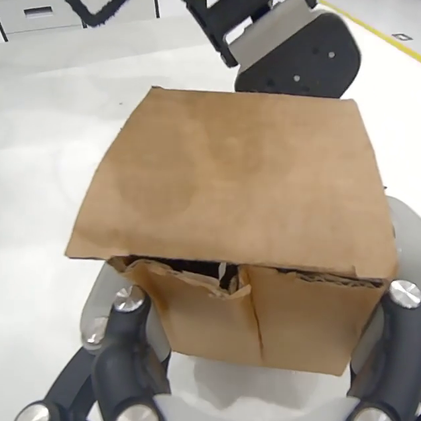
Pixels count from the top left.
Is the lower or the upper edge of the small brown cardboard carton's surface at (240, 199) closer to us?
Lower
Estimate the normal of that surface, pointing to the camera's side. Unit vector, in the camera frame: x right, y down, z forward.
x=-0.14, y=-0.61, z=-0.78
